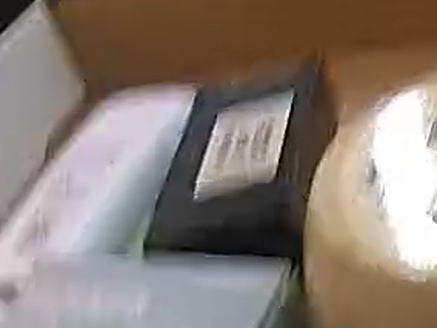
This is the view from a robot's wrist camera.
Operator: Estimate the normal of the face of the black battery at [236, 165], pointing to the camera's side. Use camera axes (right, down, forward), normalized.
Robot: x=-0.36, y=-0.80, z=-0.48
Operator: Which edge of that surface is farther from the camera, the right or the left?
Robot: The left edge.
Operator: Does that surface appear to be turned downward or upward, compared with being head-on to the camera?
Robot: Upward.
